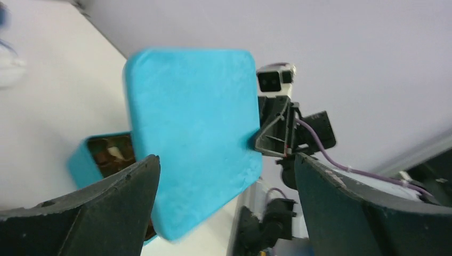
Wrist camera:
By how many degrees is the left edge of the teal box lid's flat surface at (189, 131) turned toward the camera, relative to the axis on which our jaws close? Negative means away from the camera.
50

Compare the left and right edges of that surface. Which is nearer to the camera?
the left edge

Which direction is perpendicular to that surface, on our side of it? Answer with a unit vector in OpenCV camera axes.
x=0.76, y=0.03, z=-0.65

